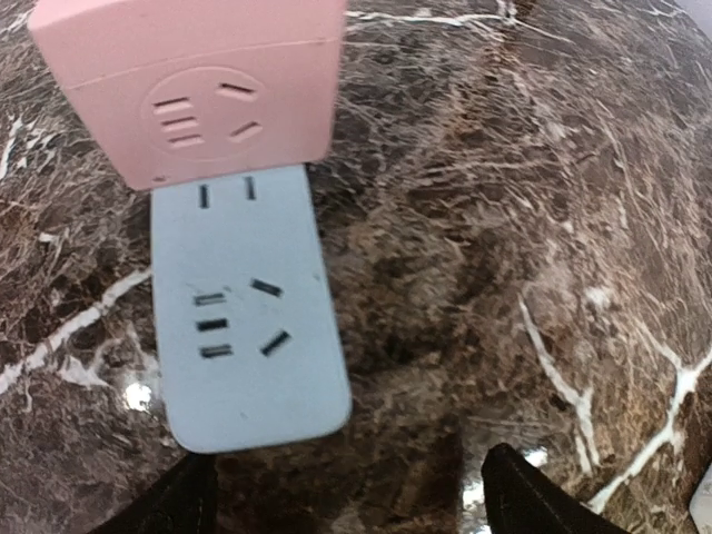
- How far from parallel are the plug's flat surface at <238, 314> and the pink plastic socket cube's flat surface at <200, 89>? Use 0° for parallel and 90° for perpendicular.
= 89 degrees.
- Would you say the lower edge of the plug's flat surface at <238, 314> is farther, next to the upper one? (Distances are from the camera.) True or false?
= False.
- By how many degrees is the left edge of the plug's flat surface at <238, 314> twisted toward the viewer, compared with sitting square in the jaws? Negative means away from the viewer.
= 7
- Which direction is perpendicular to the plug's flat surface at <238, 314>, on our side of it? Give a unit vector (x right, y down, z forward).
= x=0.12, y=-0.31, z=-0.94
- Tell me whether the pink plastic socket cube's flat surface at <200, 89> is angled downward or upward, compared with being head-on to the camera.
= Downward.
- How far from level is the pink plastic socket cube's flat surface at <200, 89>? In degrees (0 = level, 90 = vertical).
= 90 degrees.
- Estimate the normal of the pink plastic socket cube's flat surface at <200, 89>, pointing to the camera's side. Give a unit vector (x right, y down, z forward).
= x=0.23, y=0.93, z=-0.29
